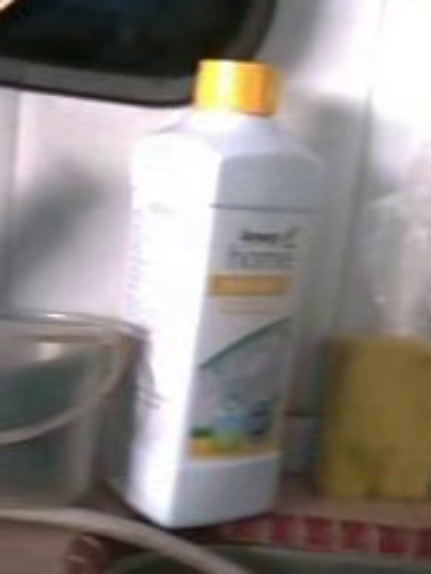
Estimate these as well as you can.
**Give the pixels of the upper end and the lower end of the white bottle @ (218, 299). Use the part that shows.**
(235, 63) and (201, 529)

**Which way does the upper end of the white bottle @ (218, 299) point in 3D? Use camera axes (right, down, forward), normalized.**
(0.07, -0.99, -0.14)

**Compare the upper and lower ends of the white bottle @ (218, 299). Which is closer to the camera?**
upper

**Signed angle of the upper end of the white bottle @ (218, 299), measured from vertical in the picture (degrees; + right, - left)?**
4

